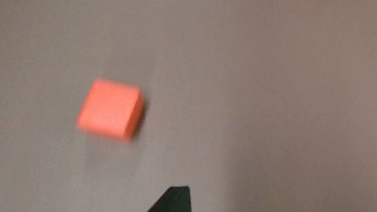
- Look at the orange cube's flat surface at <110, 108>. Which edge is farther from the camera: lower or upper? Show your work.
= Normal (right, down, forward): (-0.05, -0.27, -0.96)
Result: The upper edge
